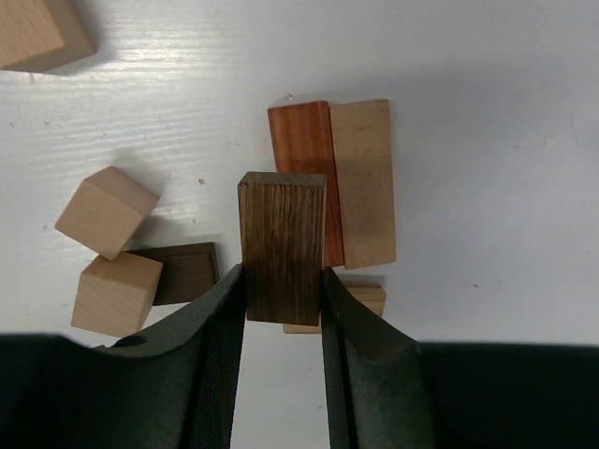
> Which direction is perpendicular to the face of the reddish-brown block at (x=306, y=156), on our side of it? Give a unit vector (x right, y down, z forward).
x=0.10, y=0.34, z=-0.94
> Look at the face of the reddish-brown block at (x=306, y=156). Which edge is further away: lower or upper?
lower
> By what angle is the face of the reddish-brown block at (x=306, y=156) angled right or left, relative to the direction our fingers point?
7° right
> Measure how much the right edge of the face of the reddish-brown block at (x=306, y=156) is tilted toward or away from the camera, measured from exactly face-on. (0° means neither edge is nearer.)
7° away
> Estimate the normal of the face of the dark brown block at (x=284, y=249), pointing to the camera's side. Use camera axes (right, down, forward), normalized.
x=-0.09, y=0.41, z=-0.91
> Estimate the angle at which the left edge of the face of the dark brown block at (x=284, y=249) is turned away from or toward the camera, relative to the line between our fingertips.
5° away
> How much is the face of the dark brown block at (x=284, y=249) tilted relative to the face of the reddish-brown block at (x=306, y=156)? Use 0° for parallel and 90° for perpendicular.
12°
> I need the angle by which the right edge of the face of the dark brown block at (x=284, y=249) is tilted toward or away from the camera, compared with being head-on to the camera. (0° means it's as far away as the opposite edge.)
8° toward
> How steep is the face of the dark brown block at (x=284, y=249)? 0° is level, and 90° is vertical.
12°
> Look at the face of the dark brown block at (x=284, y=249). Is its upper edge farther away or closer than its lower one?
closer
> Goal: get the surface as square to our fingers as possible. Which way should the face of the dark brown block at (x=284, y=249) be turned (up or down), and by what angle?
turn it 26° down
